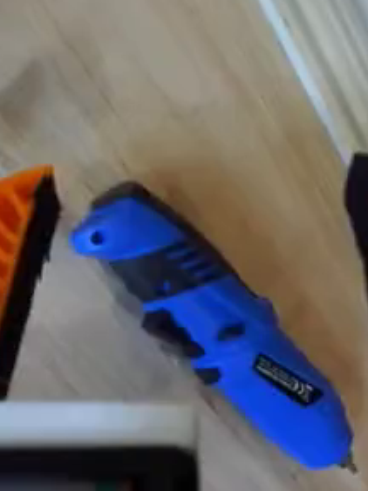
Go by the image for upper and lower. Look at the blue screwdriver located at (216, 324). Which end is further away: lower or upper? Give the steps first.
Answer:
Ends: lower (347, 467); upper (100, 196)
Axis, upper to lower (right, down, forward): [0.62, 0.70, 0.35]
Result: the lower end
